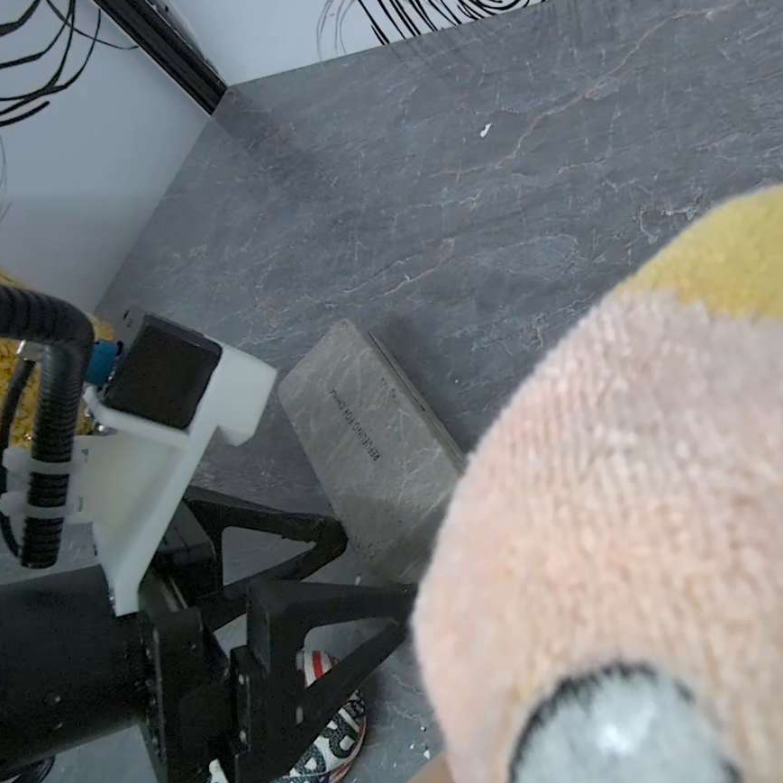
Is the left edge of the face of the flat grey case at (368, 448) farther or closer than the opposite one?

Farther.

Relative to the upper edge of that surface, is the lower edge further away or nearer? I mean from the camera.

Nearer.

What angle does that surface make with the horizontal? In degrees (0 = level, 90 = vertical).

0 degrees.

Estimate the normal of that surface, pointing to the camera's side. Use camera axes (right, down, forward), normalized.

[-0.61, -0.47, -0.64]

